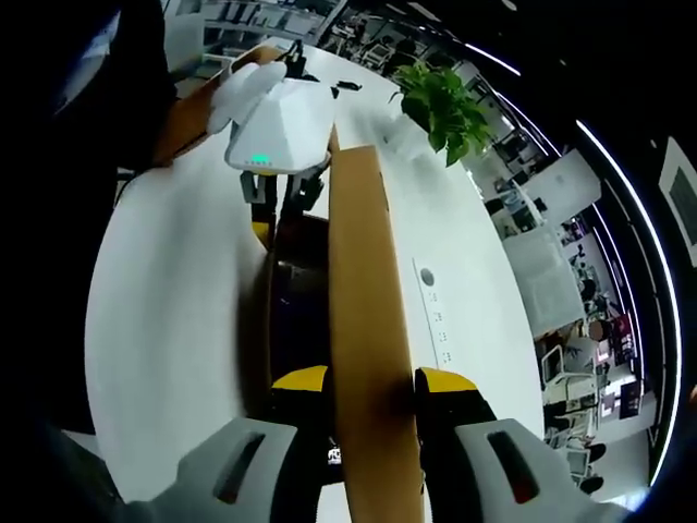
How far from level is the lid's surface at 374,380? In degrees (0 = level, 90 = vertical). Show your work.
Normal (right, down, forward): x=-0.13, y=-0.58, z=-0.80
Up: x=0.47, y=-0.43, z=-0.77
Result: 36°

